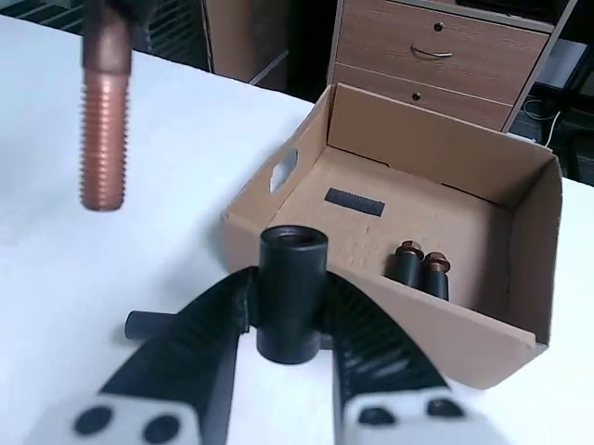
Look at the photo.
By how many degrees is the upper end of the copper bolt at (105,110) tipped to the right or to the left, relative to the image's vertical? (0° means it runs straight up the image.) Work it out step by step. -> Ends: upper (109,1); lower (102,210)
Result: 2° right
